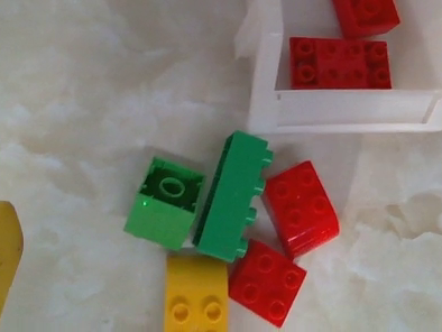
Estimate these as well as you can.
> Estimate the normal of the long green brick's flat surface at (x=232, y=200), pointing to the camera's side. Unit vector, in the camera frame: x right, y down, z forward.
x=0.15, y=-0.08, z=-0.99
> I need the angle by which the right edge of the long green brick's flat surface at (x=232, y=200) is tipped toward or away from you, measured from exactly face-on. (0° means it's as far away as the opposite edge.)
10 degrees away from me
